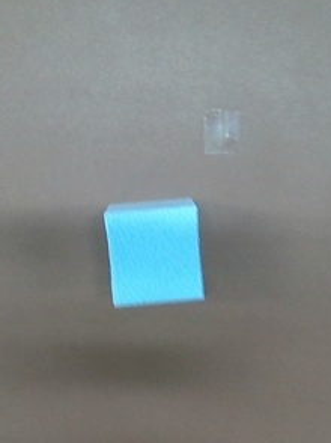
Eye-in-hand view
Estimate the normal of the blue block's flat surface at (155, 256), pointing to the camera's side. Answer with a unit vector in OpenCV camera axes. x=0.05, y=0.09, z=-0.99
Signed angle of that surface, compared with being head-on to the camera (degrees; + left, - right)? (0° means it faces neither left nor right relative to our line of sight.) -2
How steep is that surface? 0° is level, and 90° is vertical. 2 deg.
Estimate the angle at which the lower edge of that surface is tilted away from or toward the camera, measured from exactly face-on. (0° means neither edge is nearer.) Away by 8 deg.
